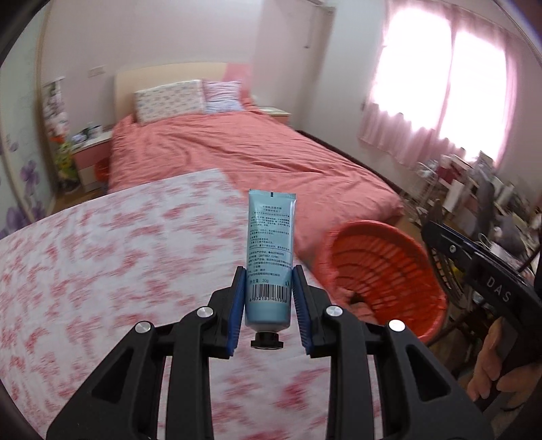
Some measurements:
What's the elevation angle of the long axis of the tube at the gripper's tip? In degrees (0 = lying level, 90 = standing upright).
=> 12 deg
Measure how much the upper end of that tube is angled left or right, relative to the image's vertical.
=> 4 deg right
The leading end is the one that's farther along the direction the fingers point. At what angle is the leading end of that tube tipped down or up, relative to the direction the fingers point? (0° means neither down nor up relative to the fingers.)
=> 38 deg up
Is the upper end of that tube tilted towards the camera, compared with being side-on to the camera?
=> no
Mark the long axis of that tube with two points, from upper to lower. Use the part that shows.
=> (274, 190) and (263, 349)
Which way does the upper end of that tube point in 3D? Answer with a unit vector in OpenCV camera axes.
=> x=0.05, y=-0.79, z=0.60
